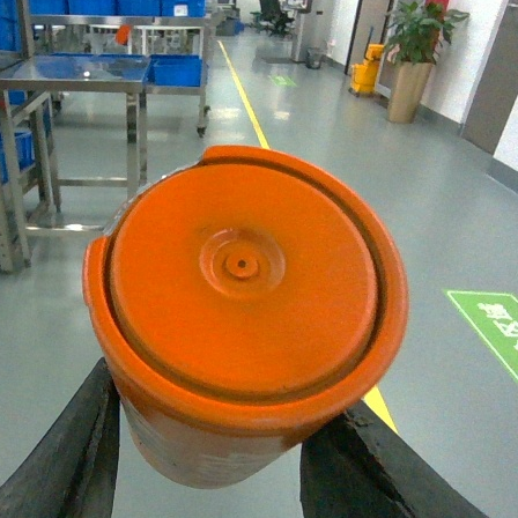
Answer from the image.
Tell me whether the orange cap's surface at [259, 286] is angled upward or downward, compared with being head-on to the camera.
Up.

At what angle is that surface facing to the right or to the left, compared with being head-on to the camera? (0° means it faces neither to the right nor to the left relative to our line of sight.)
Right by 13°.

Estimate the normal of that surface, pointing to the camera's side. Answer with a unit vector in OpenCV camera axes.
[0.22, -0.33, -0.92]

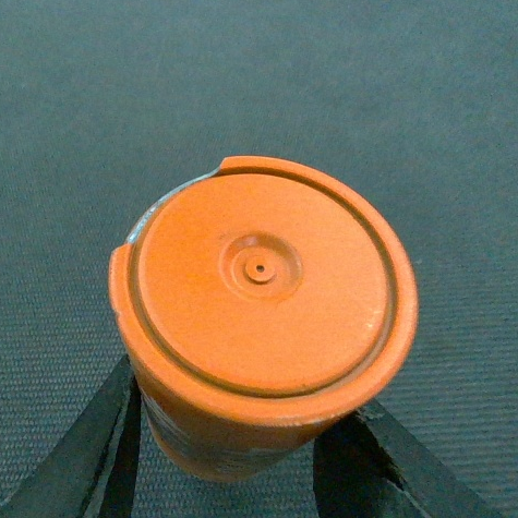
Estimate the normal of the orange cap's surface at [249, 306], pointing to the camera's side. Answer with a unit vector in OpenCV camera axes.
[0.16, -0.44, -0.88]

